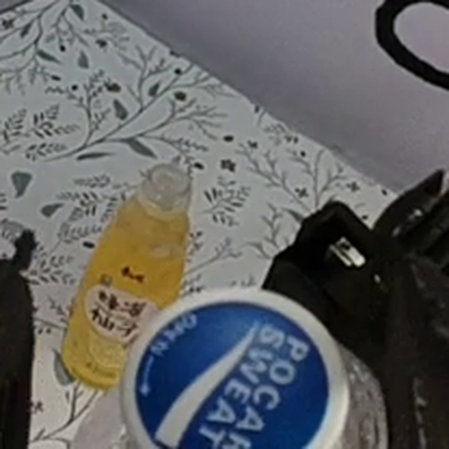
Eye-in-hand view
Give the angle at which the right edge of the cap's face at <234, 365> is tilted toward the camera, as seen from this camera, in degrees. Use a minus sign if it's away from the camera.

3

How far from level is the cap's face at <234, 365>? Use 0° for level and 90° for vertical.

25 degrees

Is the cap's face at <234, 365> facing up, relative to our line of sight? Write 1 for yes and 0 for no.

1

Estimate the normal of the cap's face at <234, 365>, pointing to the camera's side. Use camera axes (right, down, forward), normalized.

[-0.06, -0.39, -0.92]

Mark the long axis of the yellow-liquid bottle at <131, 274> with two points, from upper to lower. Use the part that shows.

<183, 170> and <78, 379>

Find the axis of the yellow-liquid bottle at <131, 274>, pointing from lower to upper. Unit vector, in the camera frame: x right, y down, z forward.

[0.38, -0.71, -0.58]

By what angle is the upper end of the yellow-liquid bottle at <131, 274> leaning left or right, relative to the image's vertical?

Right by 27 degrees

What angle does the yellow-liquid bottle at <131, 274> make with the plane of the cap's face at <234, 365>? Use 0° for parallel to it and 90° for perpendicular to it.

53 degrees

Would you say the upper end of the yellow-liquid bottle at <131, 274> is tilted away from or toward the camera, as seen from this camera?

Toward the camera

